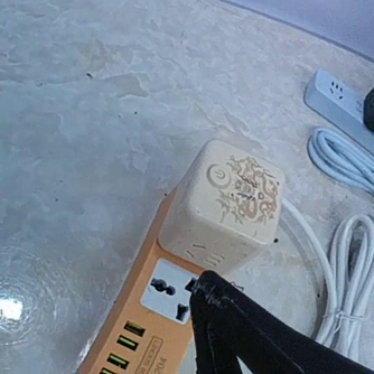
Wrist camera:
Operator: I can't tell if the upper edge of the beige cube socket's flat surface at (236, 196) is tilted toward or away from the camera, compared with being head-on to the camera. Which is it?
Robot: away
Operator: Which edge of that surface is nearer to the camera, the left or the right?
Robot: left
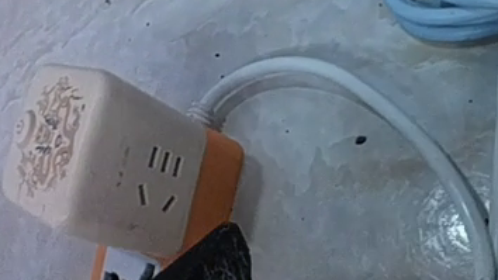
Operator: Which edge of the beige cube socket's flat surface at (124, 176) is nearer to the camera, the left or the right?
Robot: left
